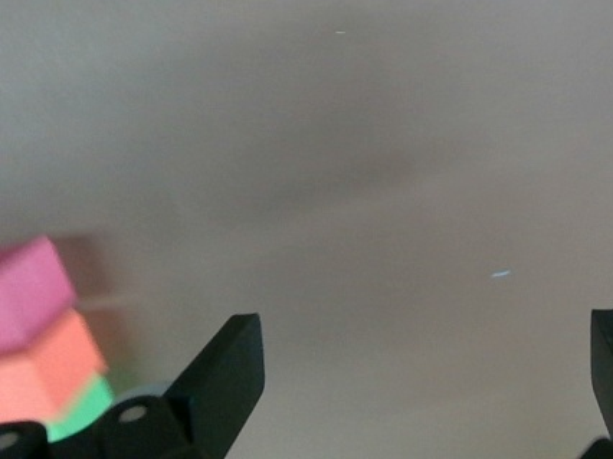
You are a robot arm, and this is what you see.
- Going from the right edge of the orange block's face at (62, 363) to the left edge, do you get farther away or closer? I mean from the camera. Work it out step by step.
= Normal (right, down, forward): x=0.95, y=-0.11, z=-0.31
Result: closer
